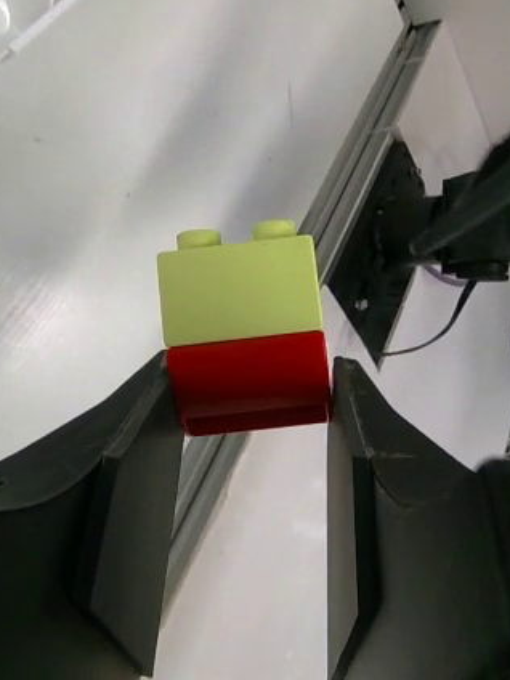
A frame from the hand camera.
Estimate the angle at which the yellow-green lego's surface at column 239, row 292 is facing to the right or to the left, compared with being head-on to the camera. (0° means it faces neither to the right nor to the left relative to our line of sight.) 7° to the left
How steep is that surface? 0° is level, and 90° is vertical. 55°
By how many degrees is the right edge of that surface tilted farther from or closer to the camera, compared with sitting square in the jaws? 4° closer to the camera
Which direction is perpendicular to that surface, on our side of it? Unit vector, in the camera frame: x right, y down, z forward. [-0.09, 0.00, -1.00]
